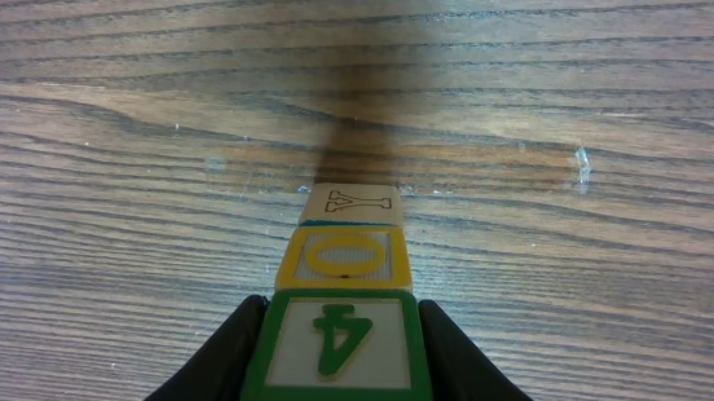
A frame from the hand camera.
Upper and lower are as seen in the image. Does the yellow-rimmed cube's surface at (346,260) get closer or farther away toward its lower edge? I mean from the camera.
closer
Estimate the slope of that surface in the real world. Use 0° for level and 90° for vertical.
88°
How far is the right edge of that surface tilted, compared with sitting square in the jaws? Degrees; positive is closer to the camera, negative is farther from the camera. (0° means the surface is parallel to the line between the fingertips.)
-1
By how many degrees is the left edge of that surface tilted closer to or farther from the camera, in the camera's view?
closer by 1°
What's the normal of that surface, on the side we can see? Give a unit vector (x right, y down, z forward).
[0.02, -0.91, -0.41]
